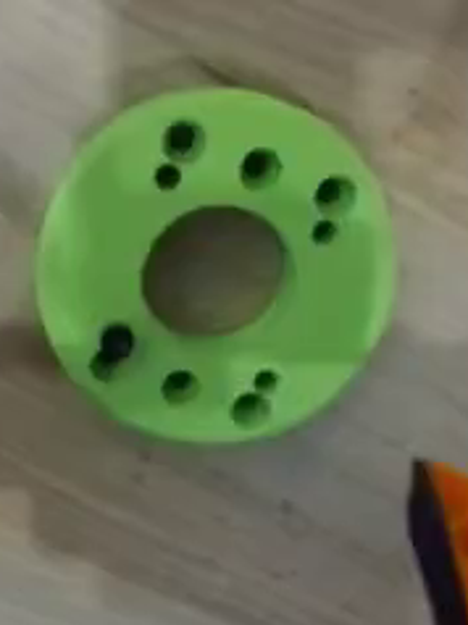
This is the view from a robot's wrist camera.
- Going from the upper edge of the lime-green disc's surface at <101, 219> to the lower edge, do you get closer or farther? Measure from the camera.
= Farther.
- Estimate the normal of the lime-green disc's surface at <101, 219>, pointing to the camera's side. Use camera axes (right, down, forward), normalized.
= x=0.13, y=0.28, z=-0.95
